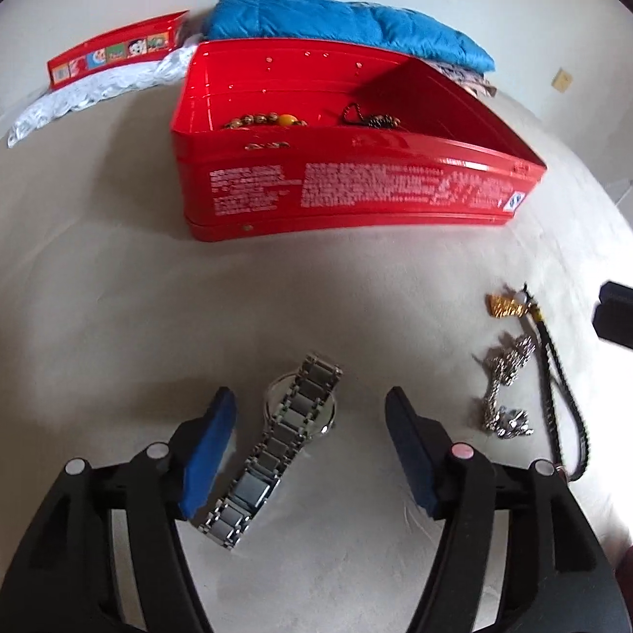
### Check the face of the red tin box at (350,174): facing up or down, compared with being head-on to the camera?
Down.

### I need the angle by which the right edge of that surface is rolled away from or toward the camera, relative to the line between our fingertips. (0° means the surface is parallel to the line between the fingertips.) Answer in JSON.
{"direction": "away", "degrees": 14}

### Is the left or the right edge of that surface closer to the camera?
The left edge.

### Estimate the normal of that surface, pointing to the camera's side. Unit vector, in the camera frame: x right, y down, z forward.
[0.25, 0.87, -0.42]

